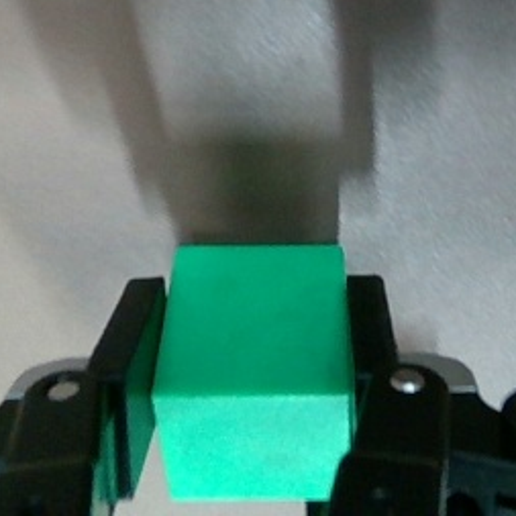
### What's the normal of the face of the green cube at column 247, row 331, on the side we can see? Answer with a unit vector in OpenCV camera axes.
(-0.02, -0.70, -0.71)

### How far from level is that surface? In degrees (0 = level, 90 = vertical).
86°.

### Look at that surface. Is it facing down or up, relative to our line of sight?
Up.

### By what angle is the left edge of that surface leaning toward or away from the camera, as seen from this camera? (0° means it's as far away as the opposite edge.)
Away from the camera by 2°.

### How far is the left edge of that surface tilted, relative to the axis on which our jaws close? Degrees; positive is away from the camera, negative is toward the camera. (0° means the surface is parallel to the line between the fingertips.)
-1

